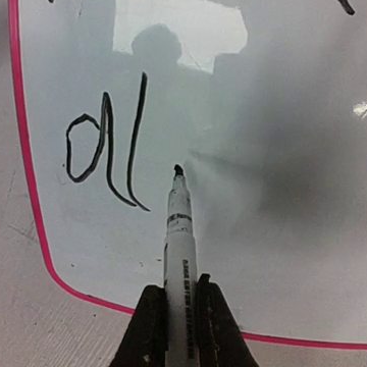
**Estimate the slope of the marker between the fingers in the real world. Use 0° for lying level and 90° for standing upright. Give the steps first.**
Ends: lower (183, 366); upper (179, 165)
Axis, upper to lower (right, down, forward): x=0.02, y=0.59, z=-0.81
Up: x=-0.11, y=-0.37, z=-0.92
Result: 31°

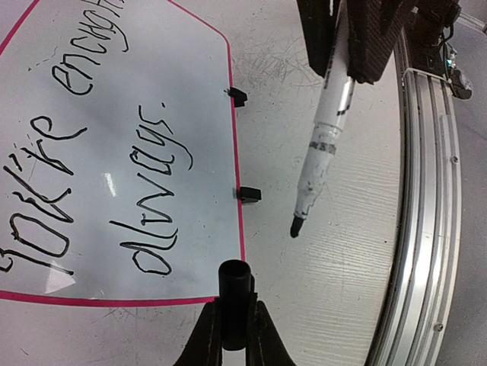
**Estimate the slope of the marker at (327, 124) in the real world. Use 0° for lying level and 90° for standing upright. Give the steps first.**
Ends: lower (295, 238); upper (349, 7)
Axis, upper to lower (right, down, forward): x=-0.25, y=0.96, z=0.14
Up: x=-0.12, y=-0.34, z=-0.93
Result: 25°

